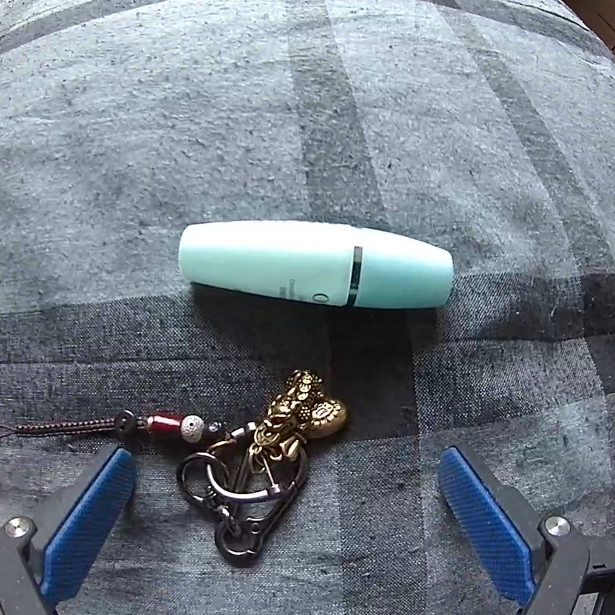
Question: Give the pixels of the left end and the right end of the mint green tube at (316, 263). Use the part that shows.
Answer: (179, 250) and (452, 284)

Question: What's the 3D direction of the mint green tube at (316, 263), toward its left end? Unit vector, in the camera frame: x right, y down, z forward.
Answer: [-0.99, -0.13, 0.06]

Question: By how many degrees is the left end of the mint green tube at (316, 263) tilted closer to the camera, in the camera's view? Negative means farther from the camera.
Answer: -3

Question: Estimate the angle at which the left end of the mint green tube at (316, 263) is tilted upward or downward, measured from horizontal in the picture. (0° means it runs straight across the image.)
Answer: Upward by 7°.

